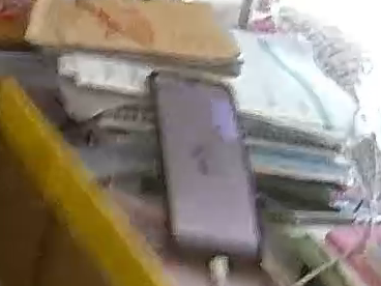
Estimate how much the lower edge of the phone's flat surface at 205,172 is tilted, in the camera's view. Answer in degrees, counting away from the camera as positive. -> -36
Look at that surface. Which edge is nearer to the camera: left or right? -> the left edge
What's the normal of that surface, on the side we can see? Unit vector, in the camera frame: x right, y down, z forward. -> (0.30, -0.59, -0.75)
